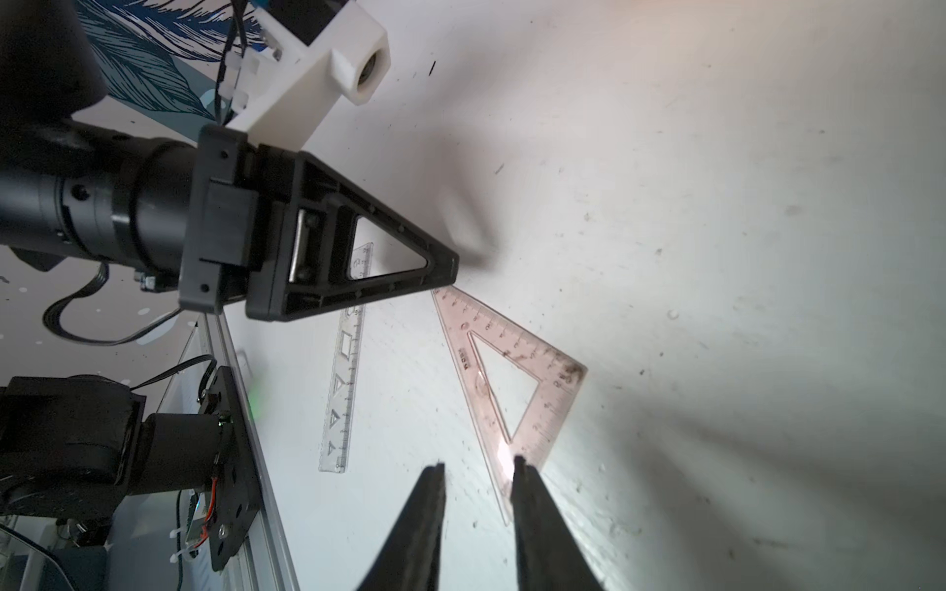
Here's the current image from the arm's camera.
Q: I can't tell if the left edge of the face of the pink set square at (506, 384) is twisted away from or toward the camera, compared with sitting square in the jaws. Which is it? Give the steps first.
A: Normal (right, down, forward): x=-0.61, y=-0.26, z=-0.75
Line between the fingertips: x=1.00, y=0.01, z=0.00
Result: away
